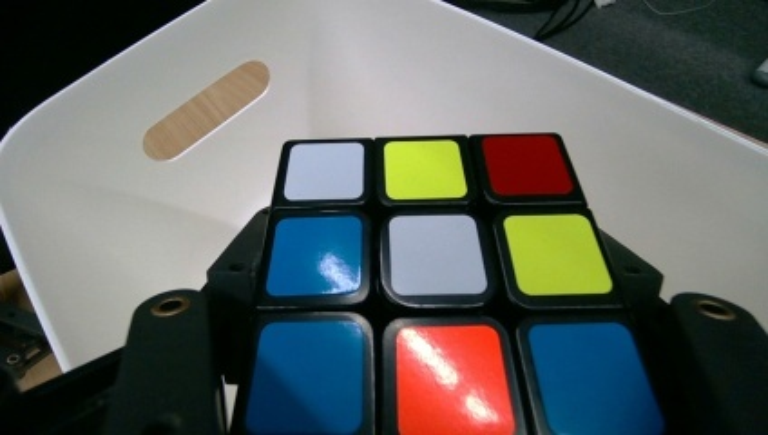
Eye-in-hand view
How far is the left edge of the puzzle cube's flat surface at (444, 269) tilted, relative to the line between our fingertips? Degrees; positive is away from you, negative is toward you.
0
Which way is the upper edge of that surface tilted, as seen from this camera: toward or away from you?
Away from me.
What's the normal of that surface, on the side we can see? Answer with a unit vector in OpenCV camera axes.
[0.01, -0.61, -0.79]
